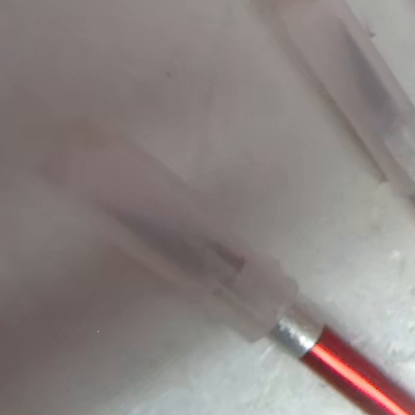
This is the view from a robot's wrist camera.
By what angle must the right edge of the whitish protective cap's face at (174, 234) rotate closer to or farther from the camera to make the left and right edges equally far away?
turn it 4° closer to the camera
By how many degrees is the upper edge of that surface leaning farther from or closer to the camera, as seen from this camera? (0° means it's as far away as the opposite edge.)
10° closer
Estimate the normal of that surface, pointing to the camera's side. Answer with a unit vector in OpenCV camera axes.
[0.10, 0.14, -0.98]
